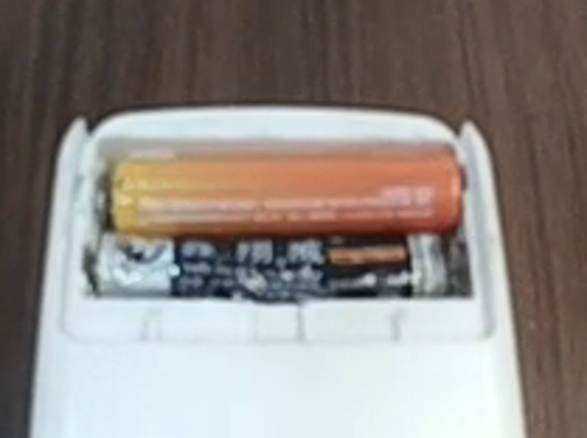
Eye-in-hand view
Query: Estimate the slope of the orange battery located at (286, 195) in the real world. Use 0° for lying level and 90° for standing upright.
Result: 6°
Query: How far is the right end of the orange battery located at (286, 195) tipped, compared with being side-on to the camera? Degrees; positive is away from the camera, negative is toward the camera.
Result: 0
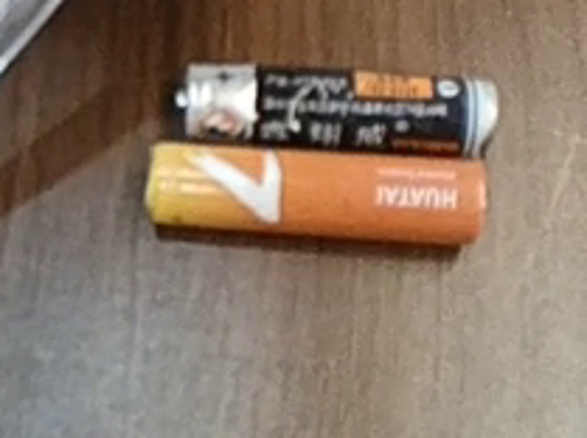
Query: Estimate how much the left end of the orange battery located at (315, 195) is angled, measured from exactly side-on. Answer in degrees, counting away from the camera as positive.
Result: -5
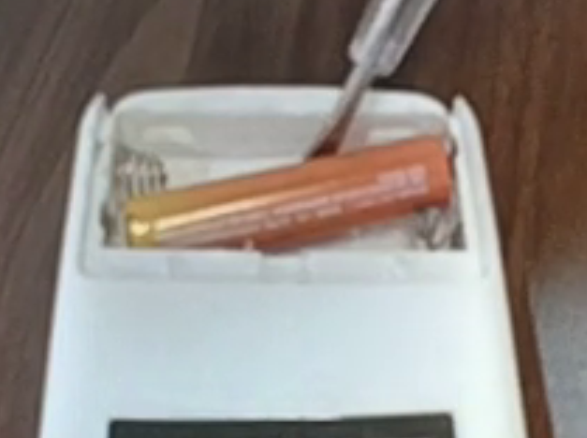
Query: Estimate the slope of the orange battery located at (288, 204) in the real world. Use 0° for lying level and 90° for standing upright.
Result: 28°
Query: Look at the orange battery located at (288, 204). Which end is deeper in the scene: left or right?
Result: Right
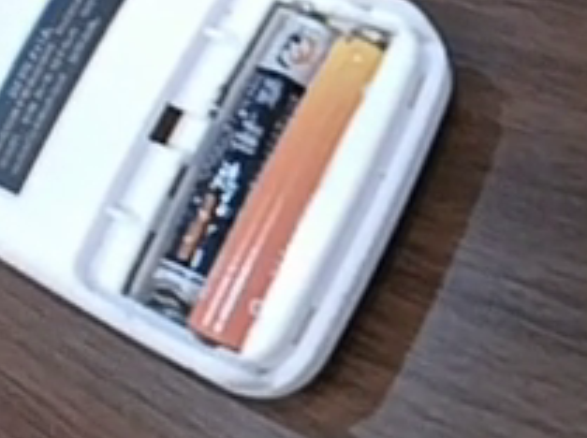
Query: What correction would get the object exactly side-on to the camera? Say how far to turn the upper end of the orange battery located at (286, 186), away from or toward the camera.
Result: Turn it 10° toward the camera
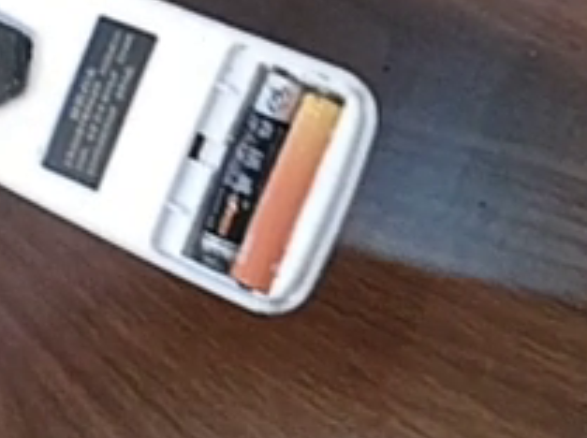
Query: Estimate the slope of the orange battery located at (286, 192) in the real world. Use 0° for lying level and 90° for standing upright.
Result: 9°
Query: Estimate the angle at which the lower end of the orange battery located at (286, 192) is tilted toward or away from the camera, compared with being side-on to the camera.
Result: 2° toward
